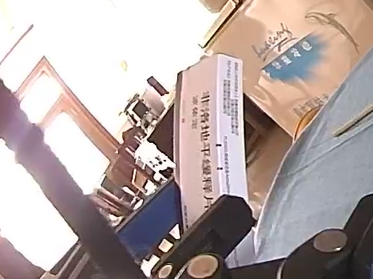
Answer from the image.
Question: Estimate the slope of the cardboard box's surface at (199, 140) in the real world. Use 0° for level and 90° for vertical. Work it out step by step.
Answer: Normal (right, down, forward): (-0.86, -0.11, -0.50)
Up: (-0.77, -0.63, -0.09)
Result: 39°

